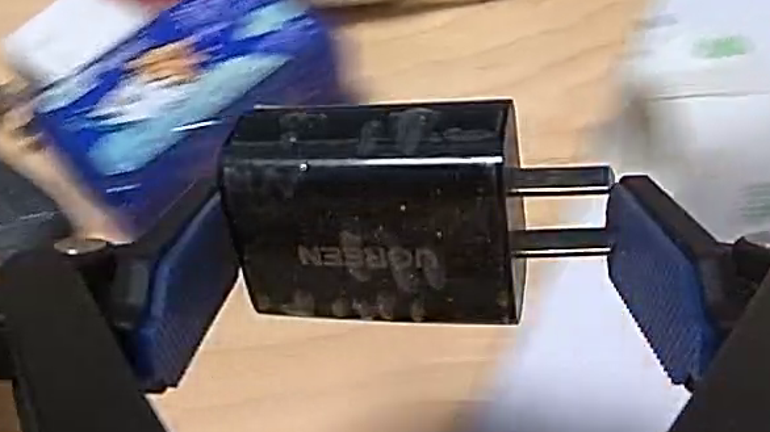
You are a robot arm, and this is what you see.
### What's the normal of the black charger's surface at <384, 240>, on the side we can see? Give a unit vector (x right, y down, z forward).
(-0.16, 0.59, -0.79)

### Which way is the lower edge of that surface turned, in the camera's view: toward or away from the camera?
away from the camera

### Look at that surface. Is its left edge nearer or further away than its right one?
further away

